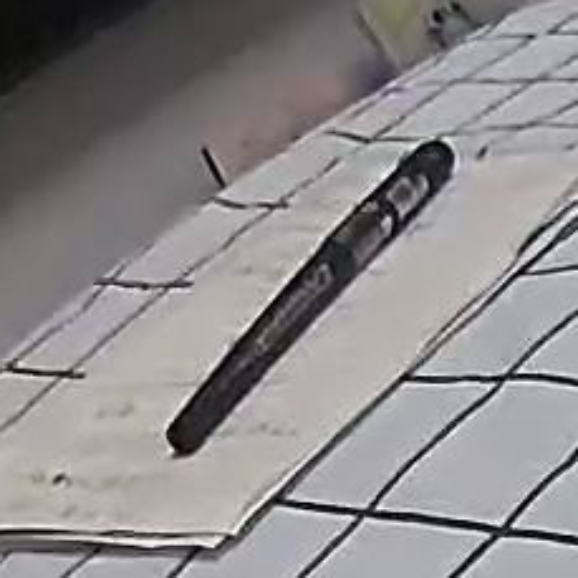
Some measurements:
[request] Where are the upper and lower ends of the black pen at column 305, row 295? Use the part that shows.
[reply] column 450, row 147 and column 170, row 451
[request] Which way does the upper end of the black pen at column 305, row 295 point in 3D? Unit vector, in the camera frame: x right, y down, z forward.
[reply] (0.49, -0.51, 0.71)
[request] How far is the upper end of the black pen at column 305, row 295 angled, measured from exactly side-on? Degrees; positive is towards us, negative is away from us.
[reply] -46
